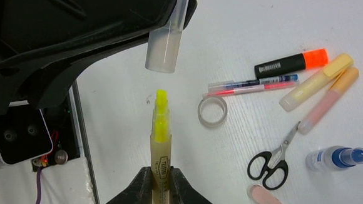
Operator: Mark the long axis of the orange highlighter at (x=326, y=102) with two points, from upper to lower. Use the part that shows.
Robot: (x=356, y=68) and (x=300, y=132)
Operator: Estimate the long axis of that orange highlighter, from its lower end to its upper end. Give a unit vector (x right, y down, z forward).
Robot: (0.62, -0.79, 0.01)
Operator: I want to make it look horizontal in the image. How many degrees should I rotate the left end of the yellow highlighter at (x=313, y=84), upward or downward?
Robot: Turn it up by 36°.
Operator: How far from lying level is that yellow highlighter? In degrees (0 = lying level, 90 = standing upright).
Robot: 6°.
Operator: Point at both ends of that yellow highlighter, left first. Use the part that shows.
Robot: (x=282, y=107) and (x=350, y=57)
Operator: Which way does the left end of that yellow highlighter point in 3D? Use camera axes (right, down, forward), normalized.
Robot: (-0.77, 0.63, 0.09)
